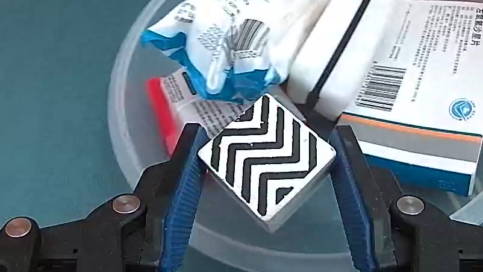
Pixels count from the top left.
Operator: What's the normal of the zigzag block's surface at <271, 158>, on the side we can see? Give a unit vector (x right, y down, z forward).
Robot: x=-0.19, y=-0.38, z=-0.90
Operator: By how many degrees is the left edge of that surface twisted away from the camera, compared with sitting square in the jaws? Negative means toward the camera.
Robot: 8
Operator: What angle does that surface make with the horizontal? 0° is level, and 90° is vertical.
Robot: 7°
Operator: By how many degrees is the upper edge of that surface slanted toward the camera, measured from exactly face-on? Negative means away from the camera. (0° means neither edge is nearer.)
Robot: -19
